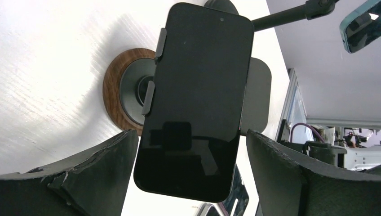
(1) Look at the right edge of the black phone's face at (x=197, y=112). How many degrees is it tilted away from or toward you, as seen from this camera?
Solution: Away by 7 degrees.
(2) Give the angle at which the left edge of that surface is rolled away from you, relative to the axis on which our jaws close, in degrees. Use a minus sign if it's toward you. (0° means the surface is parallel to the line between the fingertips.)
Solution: -6
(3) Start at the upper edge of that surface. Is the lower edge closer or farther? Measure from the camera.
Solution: Closer.
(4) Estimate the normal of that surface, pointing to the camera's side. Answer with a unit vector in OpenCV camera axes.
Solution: (0.09, -0.18, -0.98)
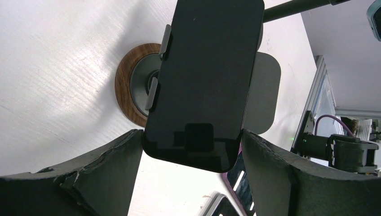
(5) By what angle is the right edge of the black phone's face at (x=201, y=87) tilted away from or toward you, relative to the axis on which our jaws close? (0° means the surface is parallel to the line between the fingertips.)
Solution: Toward by 1 degree.
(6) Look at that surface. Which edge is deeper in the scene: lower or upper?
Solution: Upper.
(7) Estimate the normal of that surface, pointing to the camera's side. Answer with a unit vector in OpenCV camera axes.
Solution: (-0.04, -0.14, -0.99)
